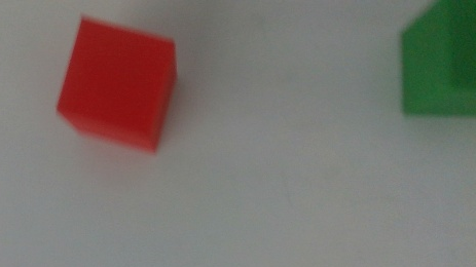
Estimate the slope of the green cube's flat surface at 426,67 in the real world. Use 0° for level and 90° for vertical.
85°

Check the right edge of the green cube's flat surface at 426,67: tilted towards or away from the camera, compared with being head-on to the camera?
Towards

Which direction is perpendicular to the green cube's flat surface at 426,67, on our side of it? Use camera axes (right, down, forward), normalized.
[-1.00, 0.02, -0.05]

